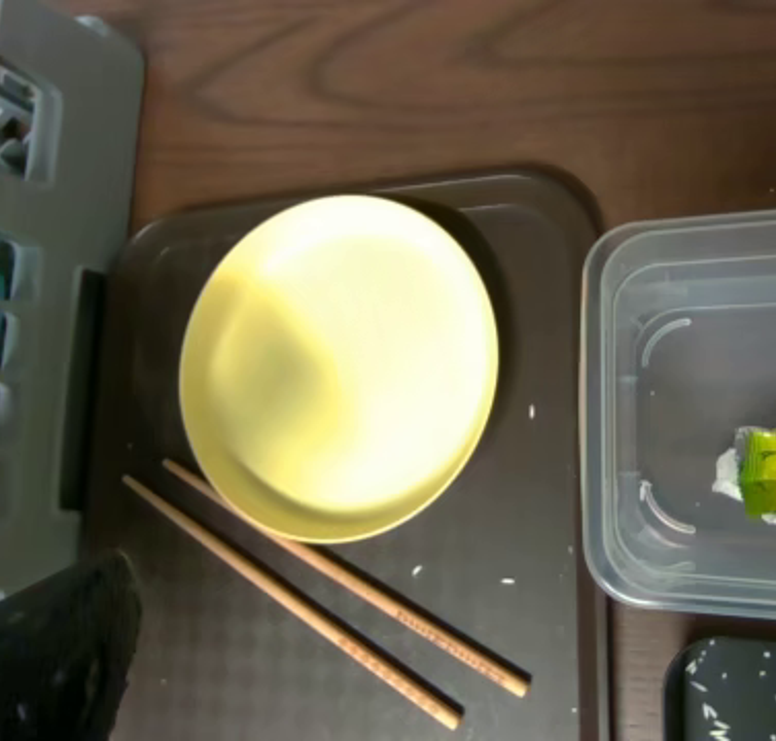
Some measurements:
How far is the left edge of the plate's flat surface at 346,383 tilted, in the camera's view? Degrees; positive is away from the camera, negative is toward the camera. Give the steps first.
Normal (right, down, forward): [-0.38, -0.14, -0.92]
Result: 26

